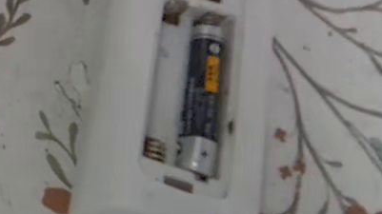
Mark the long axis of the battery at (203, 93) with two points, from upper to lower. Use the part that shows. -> (212, 12) and (193, 175)
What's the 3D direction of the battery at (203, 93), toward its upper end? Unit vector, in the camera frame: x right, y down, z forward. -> (0.15, -0.95, 0.28)
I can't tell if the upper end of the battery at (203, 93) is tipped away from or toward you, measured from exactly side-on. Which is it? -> Away.
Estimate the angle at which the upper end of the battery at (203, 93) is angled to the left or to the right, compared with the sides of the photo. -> 6° right.
